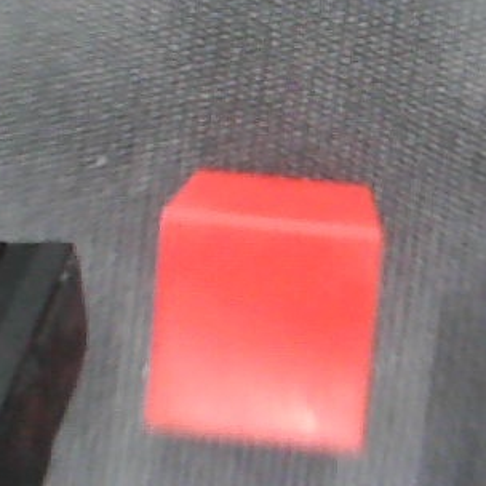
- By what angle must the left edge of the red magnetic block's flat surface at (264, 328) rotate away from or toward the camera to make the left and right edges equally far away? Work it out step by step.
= Normal (right, down, forward): x=-0.07, y=0.23, z=-0.97
Result: turn it toward the camera by 3 degrees
